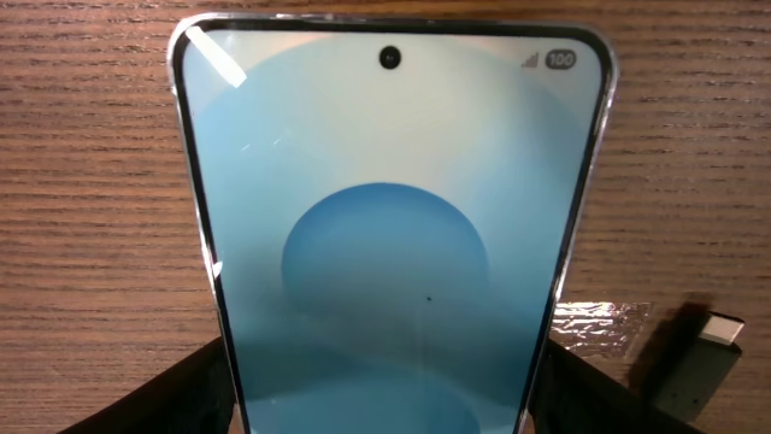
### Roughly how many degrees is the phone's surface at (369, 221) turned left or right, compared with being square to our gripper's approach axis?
Right by 1 deg

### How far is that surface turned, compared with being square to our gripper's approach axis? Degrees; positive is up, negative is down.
2

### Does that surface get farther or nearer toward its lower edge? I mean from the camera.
Farther

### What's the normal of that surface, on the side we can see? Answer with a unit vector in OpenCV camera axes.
(0.01, 0.40, -0.91)

